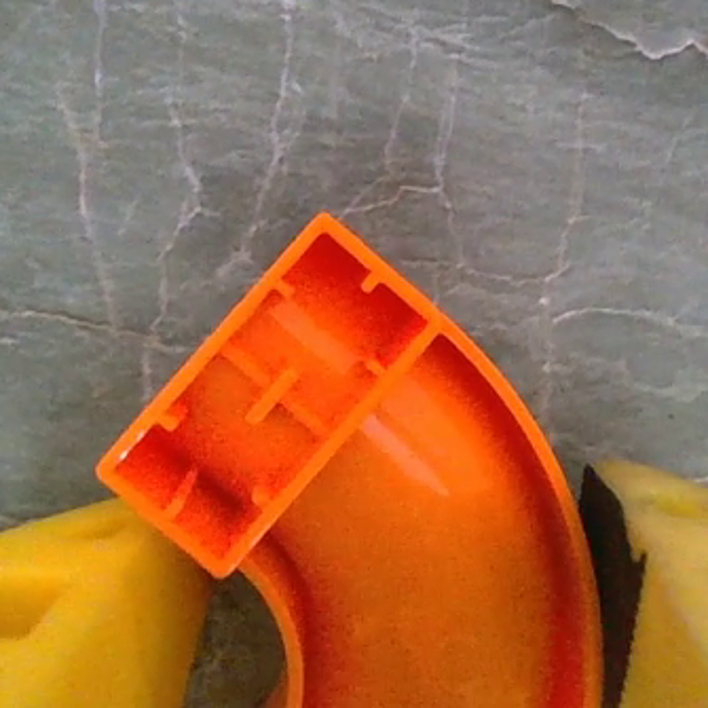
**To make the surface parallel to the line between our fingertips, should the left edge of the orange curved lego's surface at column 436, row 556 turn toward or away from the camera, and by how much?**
Turn it 1 degree away from the camera

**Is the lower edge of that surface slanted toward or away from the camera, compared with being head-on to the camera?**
Away

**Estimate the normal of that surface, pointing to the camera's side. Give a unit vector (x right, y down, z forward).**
x=-0.05, y=0.25, z=-0.97

